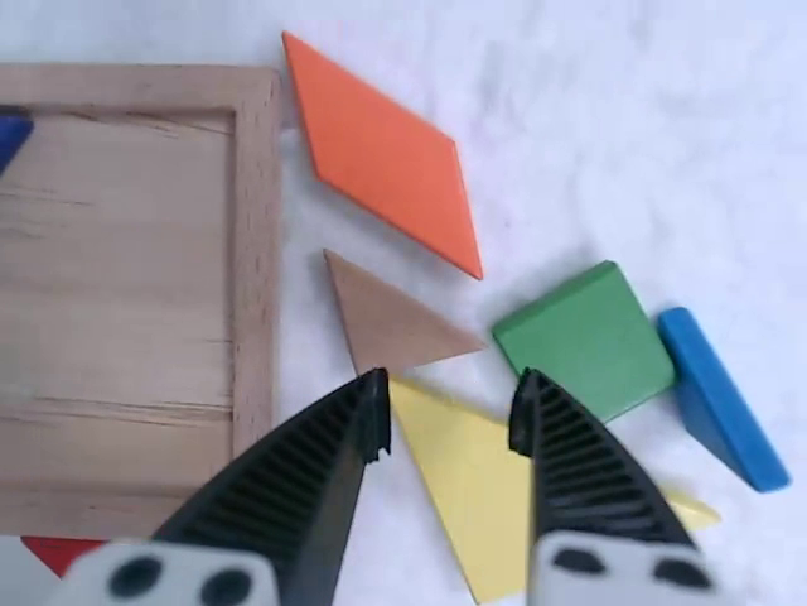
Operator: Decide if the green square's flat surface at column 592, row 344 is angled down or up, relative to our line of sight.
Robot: Down.
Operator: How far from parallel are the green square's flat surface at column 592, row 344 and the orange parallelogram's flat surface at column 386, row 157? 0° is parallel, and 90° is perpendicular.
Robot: 4 deg.
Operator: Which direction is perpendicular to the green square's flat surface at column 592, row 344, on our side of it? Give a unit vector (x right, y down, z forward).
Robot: x=-0.05, y=0.12, z=-0.99
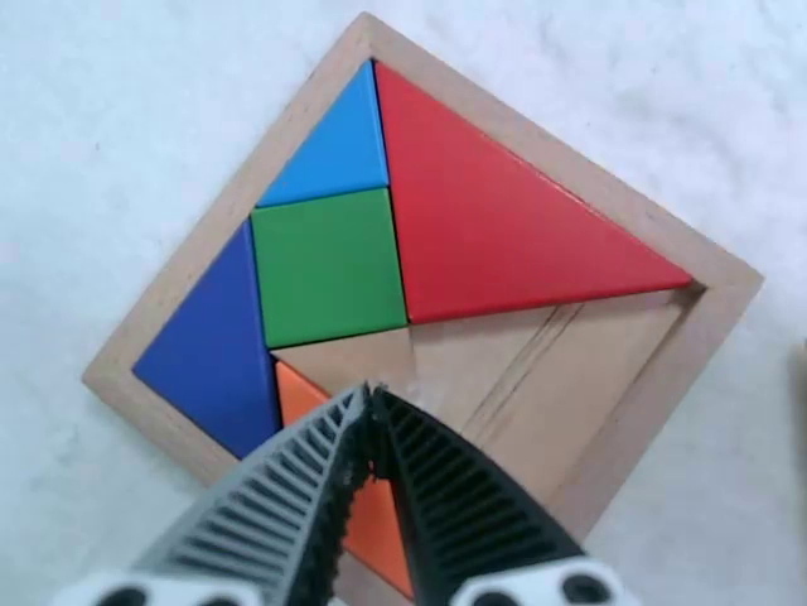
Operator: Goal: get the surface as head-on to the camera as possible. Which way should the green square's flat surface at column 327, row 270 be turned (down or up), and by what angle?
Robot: Turn it down by 9 deg.
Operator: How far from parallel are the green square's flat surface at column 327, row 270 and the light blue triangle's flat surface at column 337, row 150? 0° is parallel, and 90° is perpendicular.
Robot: 4 deg.
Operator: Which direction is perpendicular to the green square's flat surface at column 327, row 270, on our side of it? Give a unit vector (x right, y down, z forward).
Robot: x=-0.05, y=-0.10, z=-0.99
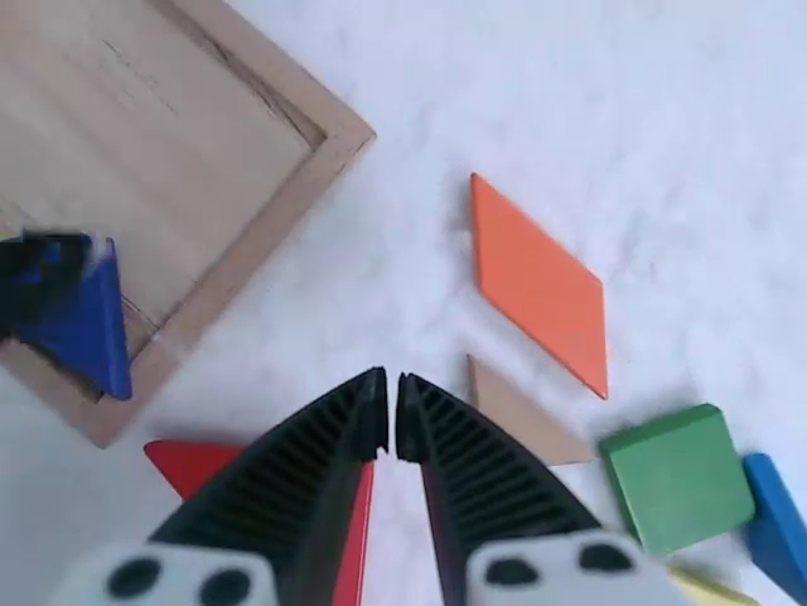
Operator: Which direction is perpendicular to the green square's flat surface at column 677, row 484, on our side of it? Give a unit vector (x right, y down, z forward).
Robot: x=-0.02, y=0.02, z=-1.00
